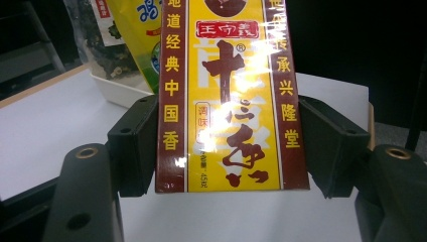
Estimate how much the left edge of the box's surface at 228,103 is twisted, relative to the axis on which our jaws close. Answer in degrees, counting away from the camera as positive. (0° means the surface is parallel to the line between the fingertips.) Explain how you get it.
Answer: Normal (right, down, forward): [0.04, -0.29, -0.95]
Line between the fingertips: [1.00, 0.00, 0.00]
Result: -2
